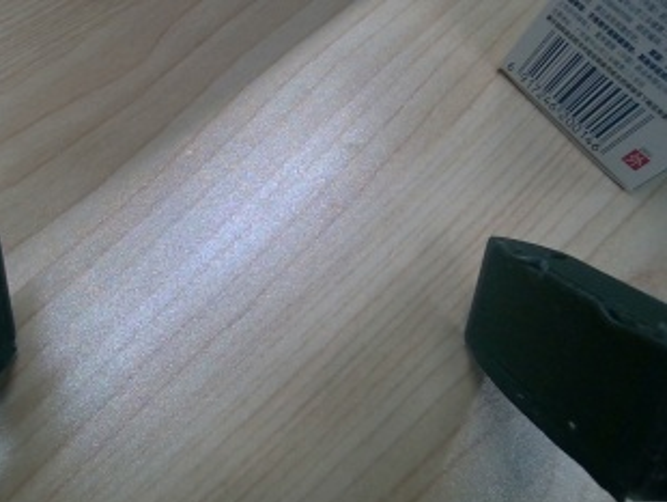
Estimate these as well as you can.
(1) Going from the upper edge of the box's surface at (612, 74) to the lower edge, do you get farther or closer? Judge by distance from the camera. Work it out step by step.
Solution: Normal (right, down, forward): [-0.75, 0.49, -0.45]
Result: farther
